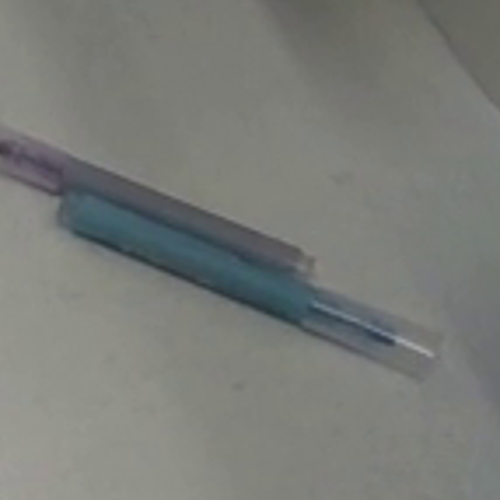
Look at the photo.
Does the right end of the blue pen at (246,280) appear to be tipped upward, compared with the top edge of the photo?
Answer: No
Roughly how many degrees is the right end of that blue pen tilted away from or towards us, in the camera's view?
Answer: 6 degrees towards us
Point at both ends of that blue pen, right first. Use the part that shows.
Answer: (437,358) and (61,205)
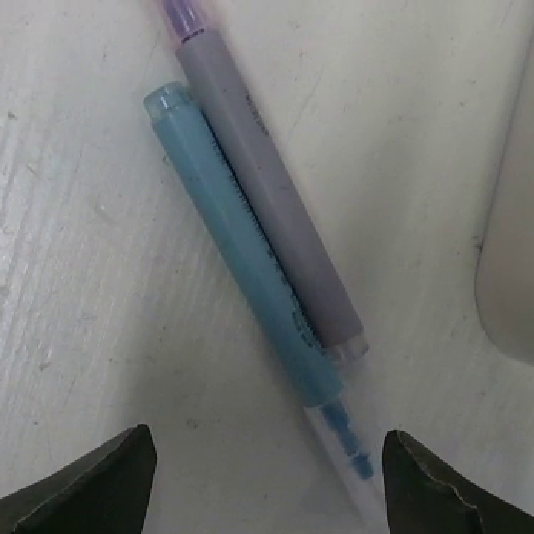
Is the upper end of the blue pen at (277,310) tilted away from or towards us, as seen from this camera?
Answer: Towards us
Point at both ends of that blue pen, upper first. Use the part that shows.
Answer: (162,87) and (382,517)
